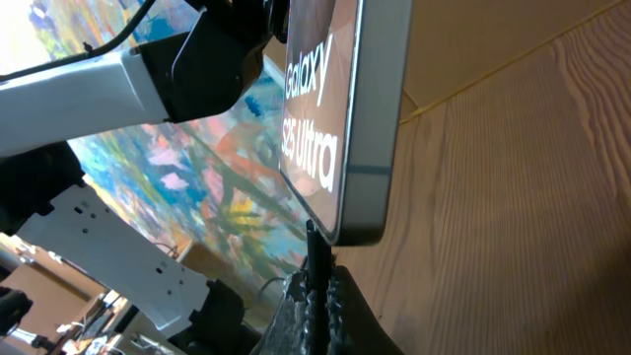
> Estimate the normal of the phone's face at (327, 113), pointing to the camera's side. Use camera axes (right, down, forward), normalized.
x=-0.97, y=-0.05, z=-0.24
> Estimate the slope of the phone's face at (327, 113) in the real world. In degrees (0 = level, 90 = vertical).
40°
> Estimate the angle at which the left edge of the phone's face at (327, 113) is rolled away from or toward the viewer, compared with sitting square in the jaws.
Away by 76°
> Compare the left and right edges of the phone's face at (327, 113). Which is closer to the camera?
Right
